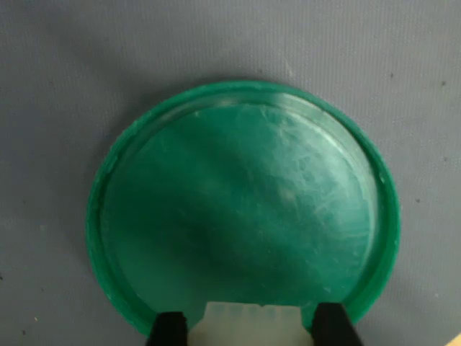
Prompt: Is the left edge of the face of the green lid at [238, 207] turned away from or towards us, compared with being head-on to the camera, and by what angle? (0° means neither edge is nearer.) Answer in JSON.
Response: {"direction": "towards", "degrees": 1}

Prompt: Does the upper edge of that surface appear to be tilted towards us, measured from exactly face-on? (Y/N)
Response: Y

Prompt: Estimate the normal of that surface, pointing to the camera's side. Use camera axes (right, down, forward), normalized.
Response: (0.00, 0.30, -0.96)

